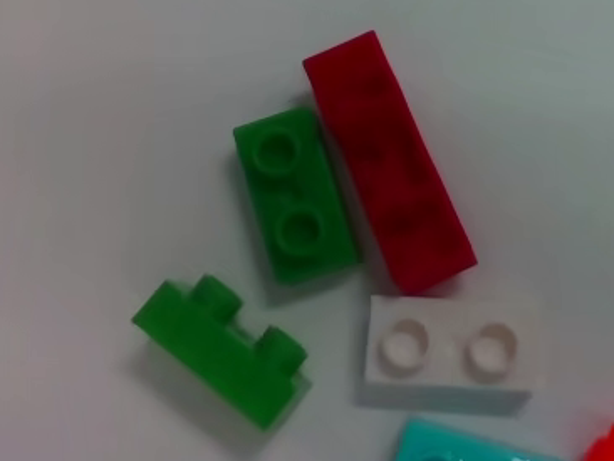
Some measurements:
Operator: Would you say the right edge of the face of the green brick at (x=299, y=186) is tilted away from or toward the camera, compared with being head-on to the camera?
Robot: toward the camera
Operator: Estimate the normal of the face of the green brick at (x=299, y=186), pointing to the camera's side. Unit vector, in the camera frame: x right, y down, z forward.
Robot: (-0.24, -0.06, -0.97)
